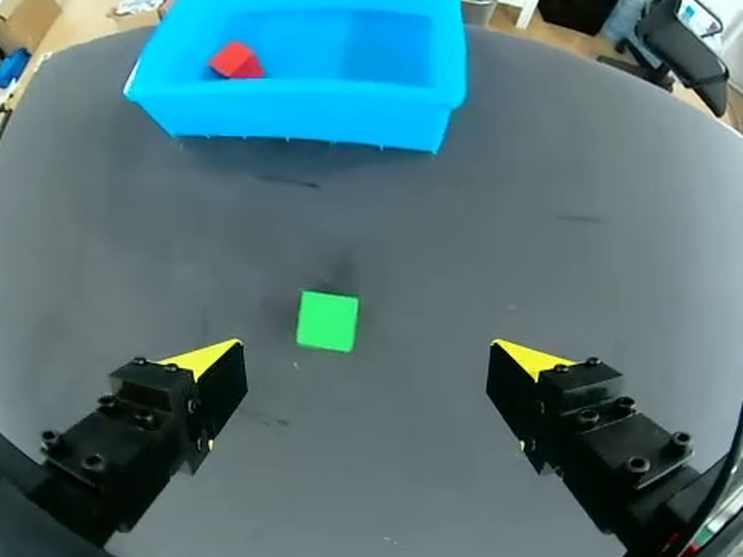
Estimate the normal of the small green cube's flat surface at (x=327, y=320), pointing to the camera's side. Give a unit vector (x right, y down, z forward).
(-0.01, -0.12, -0.99)
